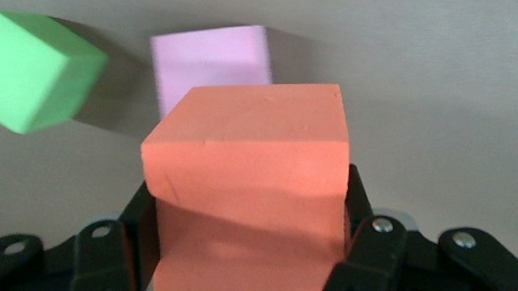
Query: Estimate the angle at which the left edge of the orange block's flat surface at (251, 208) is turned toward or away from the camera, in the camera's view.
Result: Away from the camera by 9 deg
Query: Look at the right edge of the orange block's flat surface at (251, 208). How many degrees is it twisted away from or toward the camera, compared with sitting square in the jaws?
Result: Toward the camera by 4 deg
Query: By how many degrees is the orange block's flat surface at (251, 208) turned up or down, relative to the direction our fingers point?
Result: Down by 1 deg
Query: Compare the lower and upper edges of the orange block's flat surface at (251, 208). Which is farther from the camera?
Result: The lower edge
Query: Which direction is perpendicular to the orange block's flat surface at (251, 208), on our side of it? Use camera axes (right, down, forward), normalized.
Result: (-0.11, 0.40, -0.91)
